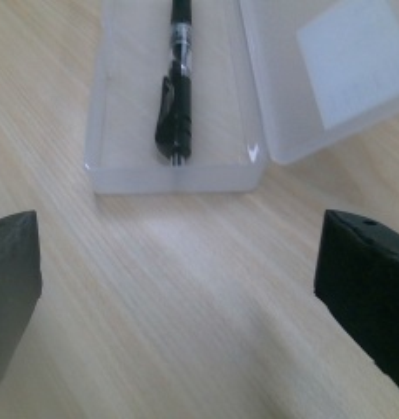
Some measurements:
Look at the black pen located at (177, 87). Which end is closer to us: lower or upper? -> the lower end
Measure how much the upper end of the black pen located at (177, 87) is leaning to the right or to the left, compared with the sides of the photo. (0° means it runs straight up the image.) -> to the right by 5 degrees
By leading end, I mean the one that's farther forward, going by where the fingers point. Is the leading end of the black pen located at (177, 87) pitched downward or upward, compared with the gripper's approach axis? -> upward
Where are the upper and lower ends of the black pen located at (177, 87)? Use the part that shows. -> (184, 0) and (170, 164)
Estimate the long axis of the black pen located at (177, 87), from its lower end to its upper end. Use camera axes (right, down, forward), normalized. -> (0.04, -0.87, 0.49)
